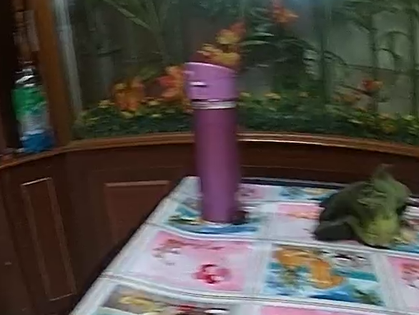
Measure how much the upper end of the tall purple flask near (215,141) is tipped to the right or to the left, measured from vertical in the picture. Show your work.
Ends: upper (209,60); lower (220,223)
Result: left by 4 degrees
